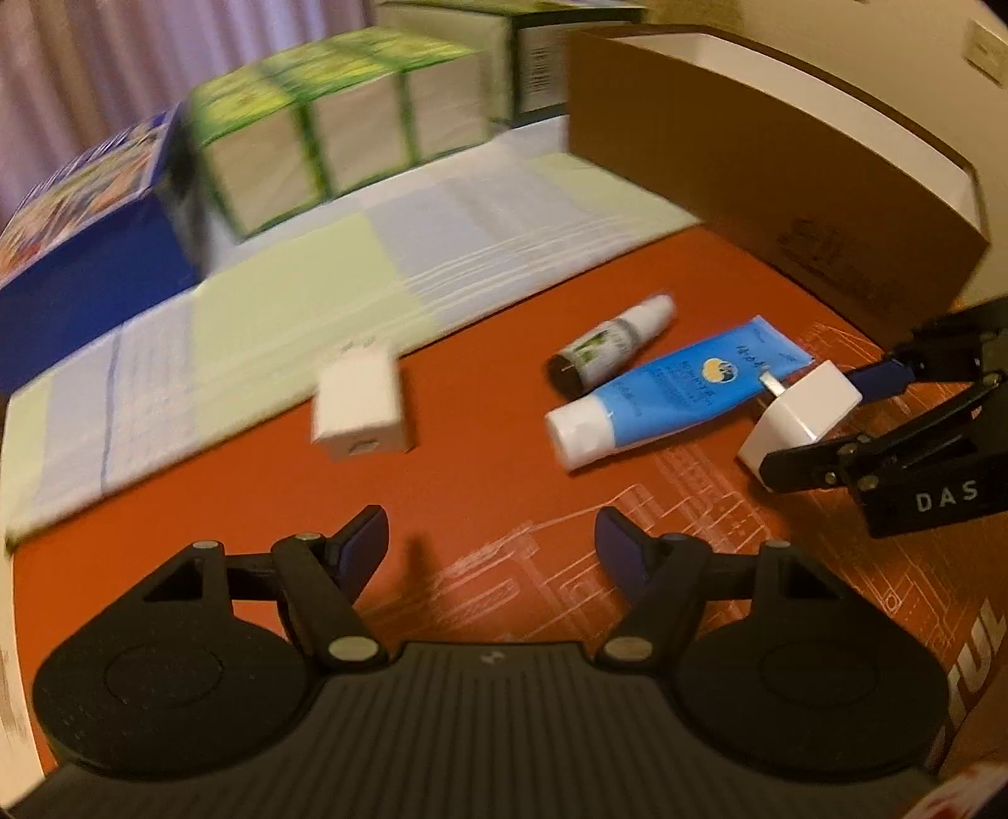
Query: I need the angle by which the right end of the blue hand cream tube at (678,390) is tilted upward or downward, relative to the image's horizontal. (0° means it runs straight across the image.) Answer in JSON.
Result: {"direction": "up", "degrees": 25}
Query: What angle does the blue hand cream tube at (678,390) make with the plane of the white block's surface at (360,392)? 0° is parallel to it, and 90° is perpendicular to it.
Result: 7°
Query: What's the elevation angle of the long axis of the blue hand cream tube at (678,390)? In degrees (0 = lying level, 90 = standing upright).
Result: 6°
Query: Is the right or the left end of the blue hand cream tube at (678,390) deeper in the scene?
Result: the right end
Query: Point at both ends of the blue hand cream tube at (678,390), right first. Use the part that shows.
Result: (799,330) and (553,447)
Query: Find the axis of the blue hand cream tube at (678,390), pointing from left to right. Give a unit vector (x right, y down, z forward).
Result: x=0.92, y=-0.38, z=0.11
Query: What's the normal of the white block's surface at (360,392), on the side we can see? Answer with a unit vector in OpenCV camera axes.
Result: x=-0.01, y=-0.59, z=-0.81
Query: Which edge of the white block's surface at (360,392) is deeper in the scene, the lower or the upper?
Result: the upper edge
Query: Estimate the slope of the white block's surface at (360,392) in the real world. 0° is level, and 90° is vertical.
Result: 3°
